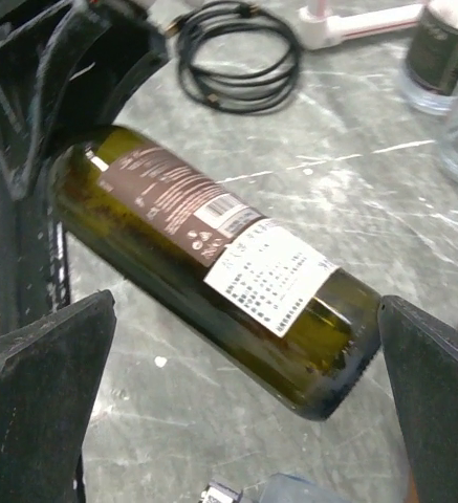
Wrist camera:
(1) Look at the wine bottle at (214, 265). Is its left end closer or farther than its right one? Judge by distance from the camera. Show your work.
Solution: Ends: left (65, 147); right (357, 379)
Axis, right to left (right, down, forward): x=-0.75, y=-0.58, z=0.32
Result: Farther
